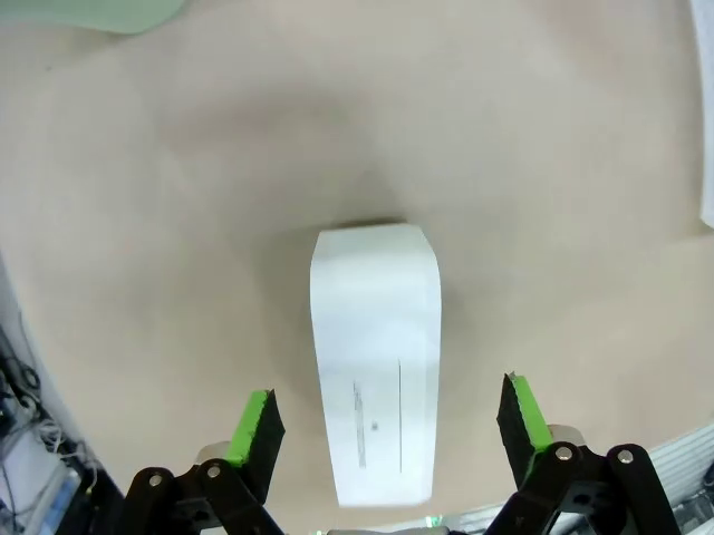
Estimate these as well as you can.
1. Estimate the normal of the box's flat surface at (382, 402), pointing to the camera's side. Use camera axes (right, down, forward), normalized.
(0.00, 0.35, -0.94)
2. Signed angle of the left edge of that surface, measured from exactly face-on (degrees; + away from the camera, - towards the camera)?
-4
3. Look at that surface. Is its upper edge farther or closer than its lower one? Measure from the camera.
closer
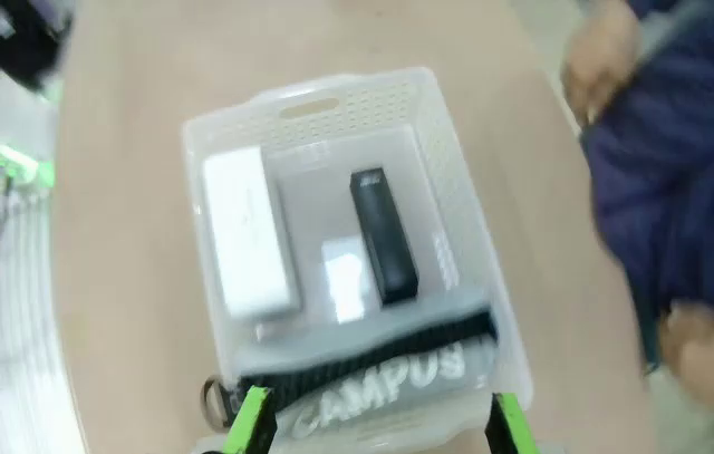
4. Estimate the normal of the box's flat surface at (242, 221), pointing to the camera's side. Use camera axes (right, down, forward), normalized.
(-0.03, -0.29, -0.96)
